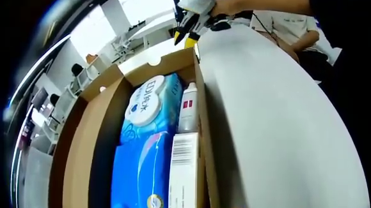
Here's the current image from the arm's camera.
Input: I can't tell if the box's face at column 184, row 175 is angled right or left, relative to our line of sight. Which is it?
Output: left
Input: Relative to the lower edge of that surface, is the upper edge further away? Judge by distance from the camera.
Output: yes
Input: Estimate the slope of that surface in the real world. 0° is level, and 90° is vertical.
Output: 3°
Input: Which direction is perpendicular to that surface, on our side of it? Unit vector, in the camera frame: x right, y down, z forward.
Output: (-0.30, -0.66, -0.69)
